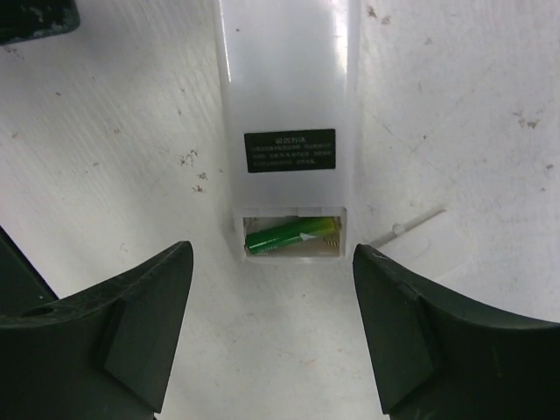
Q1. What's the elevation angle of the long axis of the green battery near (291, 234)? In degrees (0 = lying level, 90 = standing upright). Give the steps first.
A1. Ends: left (245, 246); right (336, 222)
Axis, right to left (right, down, forward): x=-0.93, y=0.27, z=0.24
Up: x=-0.05, y=0.43, z=-0.90
Result: 3 degrees

